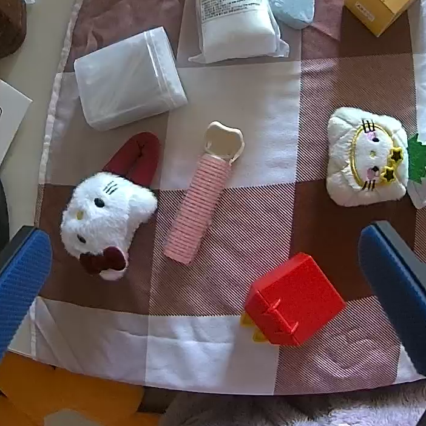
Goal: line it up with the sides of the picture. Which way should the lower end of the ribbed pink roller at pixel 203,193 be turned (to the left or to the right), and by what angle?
Turn it to the right by 23 deg

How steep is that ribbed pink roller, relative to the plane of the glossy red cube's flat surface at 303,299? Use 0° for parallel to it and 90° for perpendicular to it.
2 deg

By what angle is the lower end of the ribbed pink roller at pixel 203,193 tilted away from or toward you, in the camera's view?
Toward me by 3 deg

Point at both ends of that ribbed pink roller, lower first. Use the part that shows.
174,260 and 231,126

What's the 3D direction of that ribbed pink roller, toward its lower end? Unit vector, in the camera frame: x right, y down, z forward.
(-0.39, 0.92, -0.01)

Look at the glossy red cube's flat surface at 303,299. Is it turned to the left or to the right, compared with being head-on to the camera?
To the right

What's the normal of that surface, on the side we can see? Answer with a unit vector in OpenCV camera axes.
(0.09, -0.02, -1.00)

